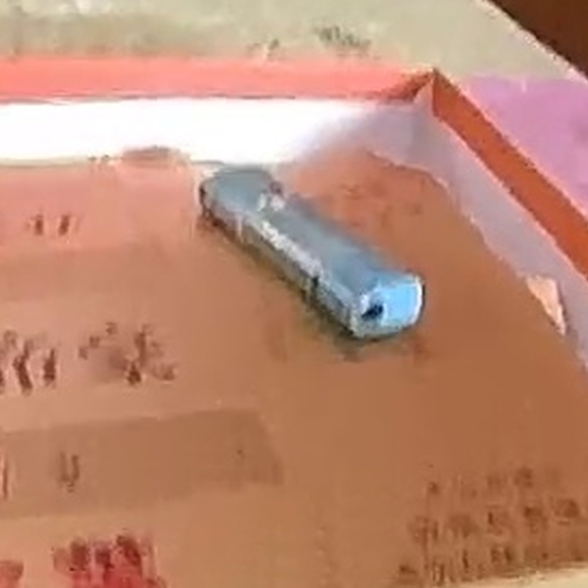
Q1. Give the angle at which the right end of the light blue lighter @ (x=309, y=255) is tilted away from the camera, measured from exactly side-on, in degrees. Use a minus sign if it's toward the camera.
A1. -42

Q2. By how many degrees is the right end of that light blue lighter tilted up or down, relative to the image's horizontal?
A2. 38 deg down

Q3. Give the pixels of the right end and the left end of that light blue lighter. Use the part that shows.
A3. (x=411, y=335) and (x=207, y=176)

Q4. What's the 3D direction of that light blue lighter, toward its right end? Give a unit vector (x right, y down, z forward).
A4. [0.58, 0.48, -0.65]

